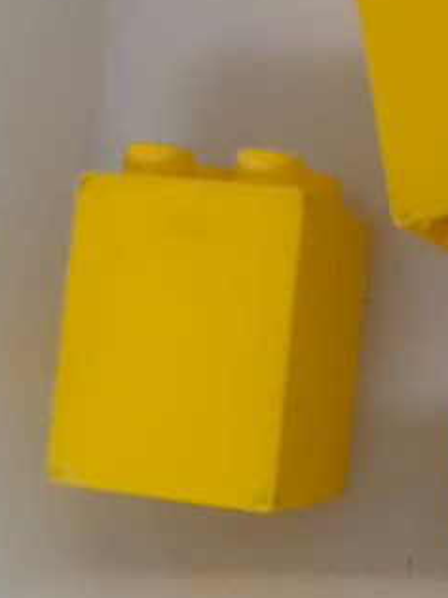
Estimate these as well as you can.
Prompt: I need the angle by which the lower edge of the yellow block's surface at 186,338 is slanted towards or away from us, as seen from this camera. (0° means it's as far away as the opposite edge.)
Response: 3 degrees towards

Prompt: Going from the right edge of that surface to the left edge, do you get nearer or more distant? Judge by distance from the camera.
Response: More distant

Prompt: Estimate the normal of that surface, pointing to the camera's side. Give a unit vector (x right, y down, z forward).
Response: x=-0.37, y=-0.08, z=-0.93

